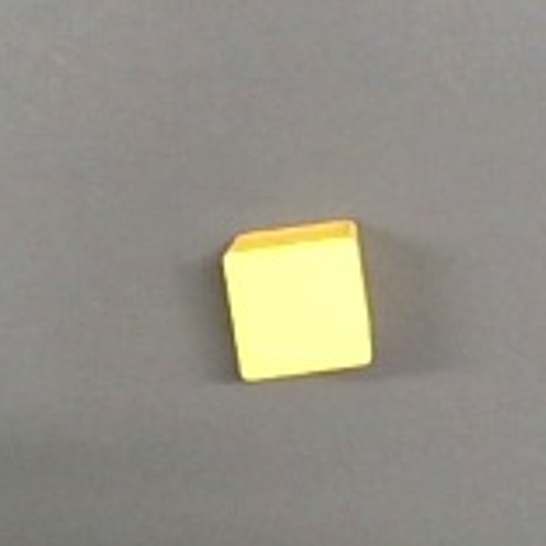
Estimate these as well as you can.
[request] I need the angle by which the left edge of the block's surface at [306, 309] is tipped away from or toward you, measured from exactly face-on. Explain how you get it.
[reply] Normal (right, down, forward): x=-0.03, y=0.15, z=-0.99
Result: Away from me by 1°
